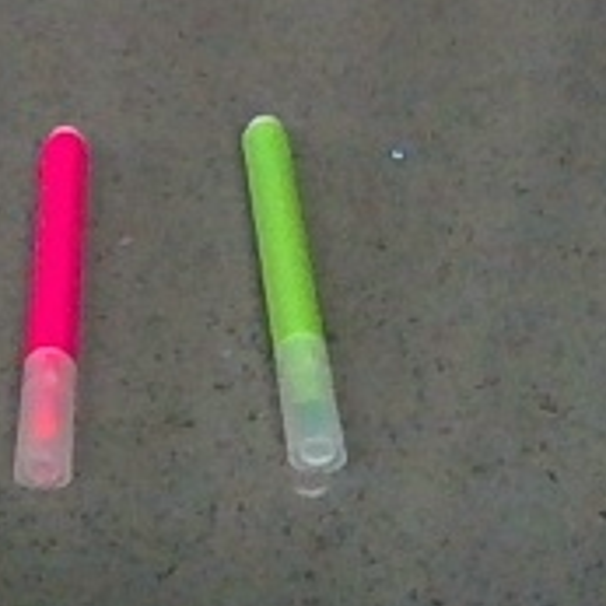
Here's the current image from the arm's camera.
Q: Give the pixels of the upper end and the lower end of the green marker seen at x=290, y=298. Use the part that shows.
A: x=260, y=117 and x=323, y=495
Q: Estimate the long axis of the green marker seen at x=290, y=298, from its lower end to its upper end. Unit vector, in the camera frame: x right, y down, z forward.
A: (-0.11, -0.75, 0.65)
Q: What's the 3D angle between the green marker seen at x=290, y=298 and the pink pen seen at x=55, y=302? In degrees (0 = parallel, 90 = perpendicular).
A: 3°
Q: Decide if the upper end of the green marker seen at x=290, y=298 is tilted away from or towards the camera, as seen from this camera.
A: away
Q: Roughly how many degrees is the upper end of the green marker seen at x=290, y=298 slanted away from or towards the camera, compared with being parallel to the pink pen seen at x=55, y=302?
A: 0°
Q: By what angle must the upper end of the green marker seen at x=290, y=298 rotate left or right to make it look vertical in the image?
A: turn it right by 9°
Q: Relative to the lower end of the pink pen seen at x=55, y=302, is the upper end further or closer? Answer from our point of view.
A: further
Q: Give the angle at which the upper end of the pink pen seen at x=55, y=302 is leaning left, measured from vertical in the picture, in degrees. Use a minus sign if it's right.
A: -4
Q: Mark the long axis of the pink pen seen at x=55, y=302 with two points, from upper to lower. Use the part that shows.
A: x=69, y=127 and x=41, y=489
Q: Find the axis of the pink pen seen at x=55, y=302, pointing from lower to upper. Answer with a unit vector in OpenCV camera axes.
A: (-0.06, -0.76, 0.65)
